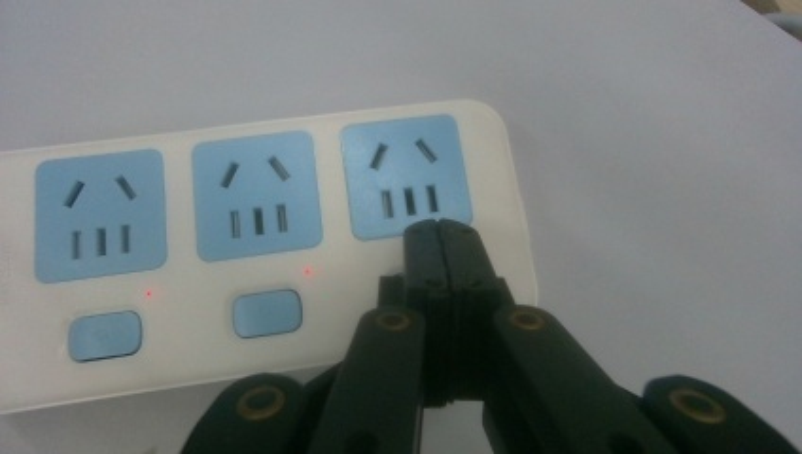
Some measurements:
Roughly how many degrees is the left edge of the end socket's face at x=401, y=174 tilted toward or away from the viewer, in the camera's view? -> 4° toward the viewer.
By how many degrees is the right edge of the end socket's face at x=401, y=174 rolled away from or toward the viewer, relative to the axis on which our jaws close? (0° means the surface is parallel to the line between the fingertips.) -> 3° away from the viewer.
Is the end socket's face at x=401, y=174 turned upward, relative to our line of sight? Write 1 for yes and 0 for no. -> 1
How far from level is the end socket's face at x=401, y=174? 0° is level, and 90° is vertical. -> 1°.
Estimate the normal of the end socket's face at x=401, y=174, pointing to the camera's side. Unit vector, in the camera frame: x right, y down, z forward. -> (0.06, -0.18, -0.98)
